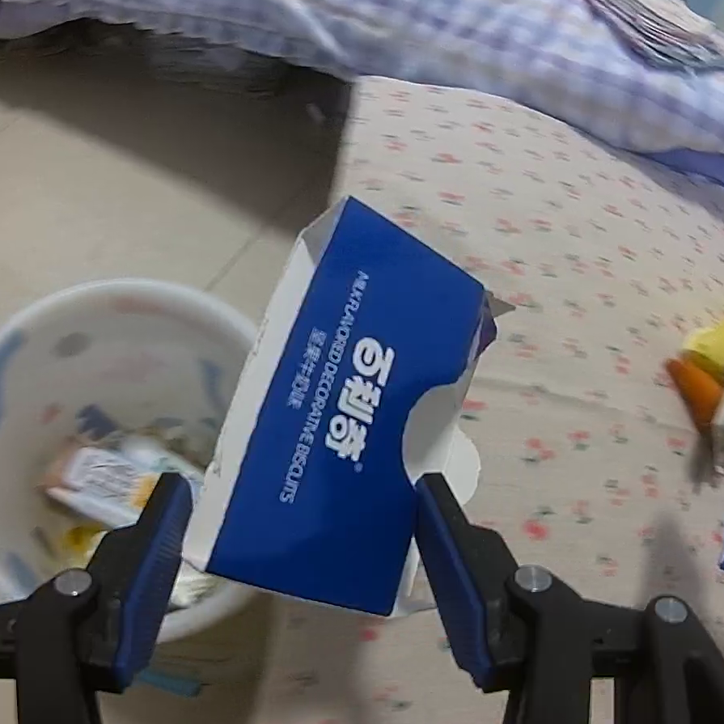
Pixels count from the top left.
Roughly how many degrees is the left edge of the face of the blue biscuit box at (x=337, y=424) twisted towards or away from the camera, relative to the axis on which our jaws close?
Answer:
23° towards
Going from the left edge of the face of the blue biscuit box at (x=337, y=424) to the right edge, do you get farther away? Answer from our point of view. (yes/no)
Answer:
yes
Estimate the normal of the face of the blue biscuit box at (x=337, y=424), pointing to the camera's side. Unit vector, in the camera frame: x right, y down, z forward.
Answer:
(0.51, -0.12, -0.85)
